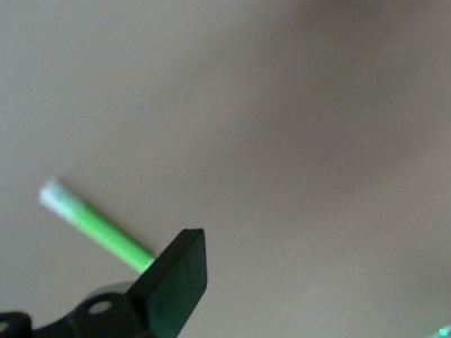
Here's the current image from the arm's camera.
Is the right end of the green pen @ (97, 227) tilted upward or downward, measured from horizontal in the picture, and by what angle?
37° downward

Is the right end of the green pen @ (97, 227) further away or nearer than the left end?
Further away

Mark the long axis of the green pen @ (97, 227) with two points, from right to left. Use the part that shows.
(149, 266) and (42, 186)

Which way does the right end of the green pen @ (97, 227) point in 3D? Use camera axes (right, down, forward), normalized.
x=0.64, y=0.65, z=0.41

